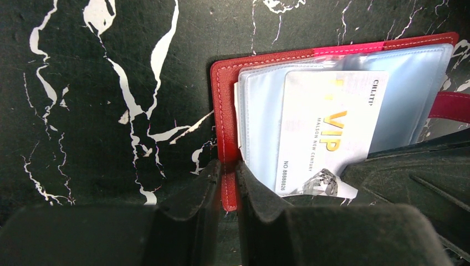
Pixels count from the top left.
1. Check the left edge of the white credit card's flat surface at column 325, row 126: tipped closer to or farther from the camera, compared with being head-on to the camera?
Closer
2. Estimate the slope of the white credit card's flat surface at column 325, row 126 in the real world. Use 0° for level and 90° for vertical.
10 degrees
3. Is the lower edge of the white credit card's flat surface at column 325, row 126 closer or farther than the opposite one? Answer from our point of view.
Farther
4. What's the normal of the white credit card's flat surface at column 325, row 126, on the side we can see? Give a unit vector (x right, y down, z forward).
(0.13, 0.47, -0.87)
